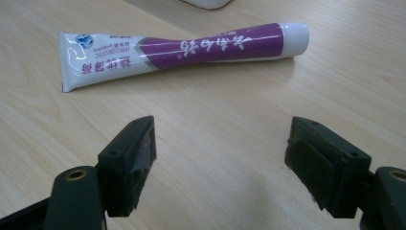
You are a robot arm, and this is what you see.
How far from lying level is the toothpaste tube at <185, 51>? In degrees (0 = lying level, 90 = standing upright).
3 degrees
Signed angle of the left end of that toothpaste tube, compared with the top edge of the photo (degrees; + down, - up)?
6
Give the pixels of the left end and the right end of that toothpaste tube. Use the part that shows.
<55, 65> and <308, 38>
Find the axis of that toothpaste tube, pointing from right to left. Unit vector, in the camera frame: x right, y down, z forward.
[-0.99, 0.12, -0.03]
